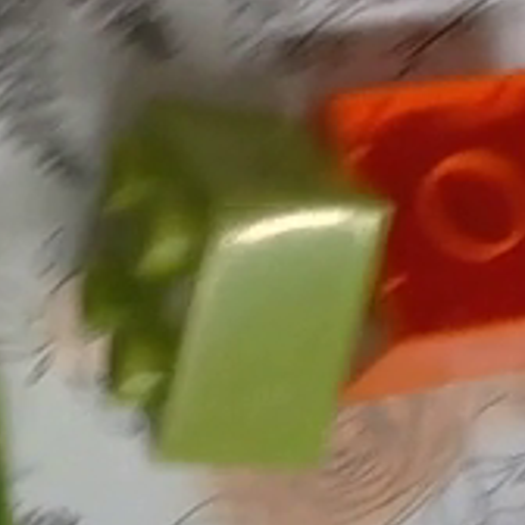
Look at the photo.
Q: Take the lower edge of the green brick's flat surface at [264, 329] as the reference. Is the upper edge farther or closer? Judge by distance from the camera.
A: closer
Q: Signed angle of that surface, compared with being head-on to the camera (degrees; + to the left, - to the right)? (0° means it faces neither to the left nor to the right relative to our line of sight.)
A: -19
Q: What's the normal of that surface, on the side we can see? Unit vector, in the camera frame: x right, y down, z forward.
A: [0.29, 0.44, -0.85]
